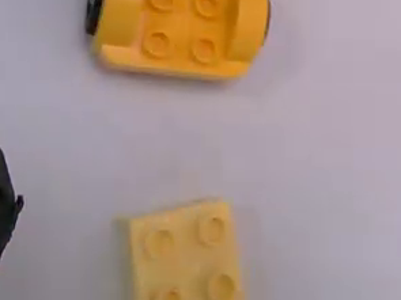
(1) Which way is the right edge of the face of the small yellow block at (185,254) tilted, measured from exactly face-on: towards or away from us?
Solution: away
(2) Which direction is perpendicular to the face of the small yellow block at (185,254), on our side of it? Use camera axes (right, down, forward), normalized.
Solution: x=0.31, y=-0.14, z=-0.94
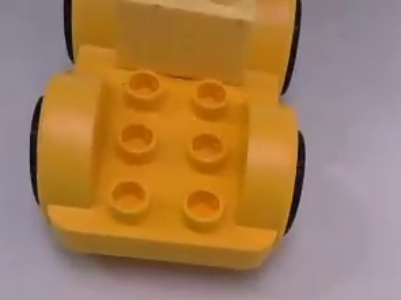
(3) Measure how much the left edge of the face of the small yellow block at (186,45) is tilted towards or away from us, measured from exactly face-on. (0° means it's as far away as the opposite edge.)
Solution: 7° away
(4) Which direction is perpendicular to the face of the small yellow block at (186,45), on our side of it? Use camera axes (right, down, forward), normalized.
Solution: x=-0.08, y=0.68, z=-0.73
